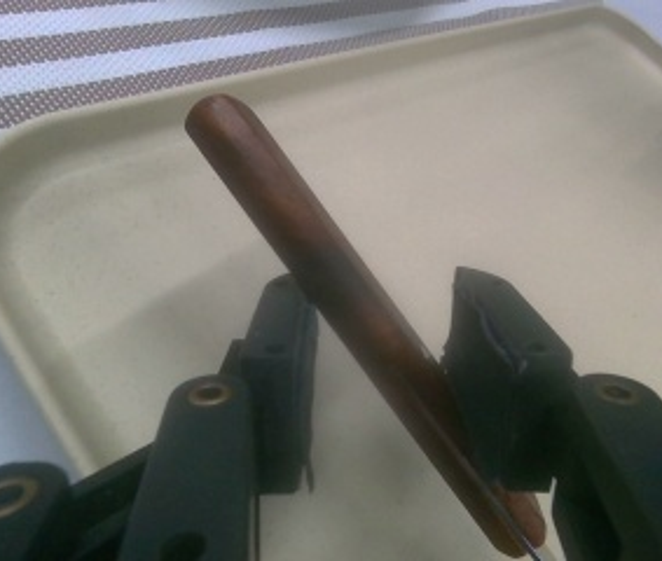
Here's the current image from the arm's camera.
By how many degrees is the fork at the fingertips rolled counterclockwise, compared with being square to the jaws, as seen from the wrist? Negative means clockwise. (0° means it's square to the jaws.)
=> 34
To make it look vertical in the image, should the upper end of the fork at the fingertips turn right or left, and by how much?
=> turn it 35° right
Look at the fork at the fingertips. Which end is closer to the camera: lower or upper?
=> upper
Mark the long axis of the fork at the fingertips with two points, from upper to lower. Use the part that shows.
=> [206, 96] and [524, 556]
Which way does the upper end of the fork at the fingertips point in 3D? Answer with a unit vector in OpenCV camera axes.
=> x=-0.56, y=-0.81, z=-0.17
